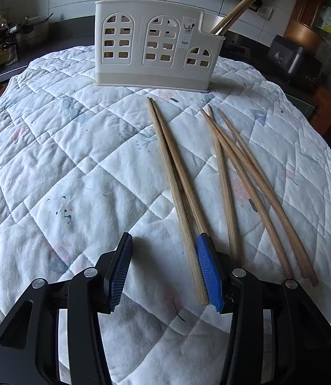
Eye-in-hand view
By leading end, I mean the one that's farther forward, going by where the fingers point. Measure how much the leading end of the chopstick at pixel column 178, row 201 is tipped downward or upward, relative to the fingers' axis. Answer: Upward by 43 deg.
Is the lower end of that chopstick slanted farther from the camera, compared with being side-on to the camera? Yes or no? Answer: No.
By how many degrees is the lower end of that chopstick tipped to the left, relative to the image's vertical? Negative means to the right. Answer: -15
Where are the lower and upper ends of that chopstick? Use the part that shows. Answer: column 204, row 305 and column 149, row 97
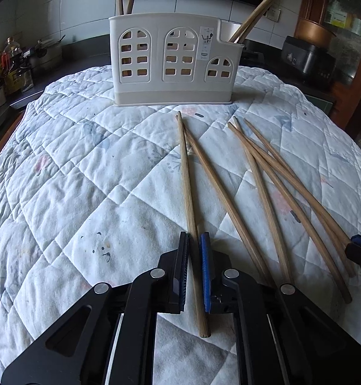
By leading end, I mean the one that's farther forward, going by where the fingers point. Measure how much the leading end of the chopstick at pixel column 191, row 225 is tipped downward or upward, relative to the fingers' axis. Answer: Upward by 39 deg.
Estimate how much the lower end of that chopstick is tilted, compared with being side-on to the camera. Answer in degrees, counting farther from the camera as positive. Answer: -39
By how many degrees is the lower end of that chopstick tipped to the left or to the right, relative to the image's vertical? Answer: To the right by 6 deg.
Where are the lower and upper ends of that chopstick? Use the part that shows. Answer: column 204, row 337 and column 179, row 111
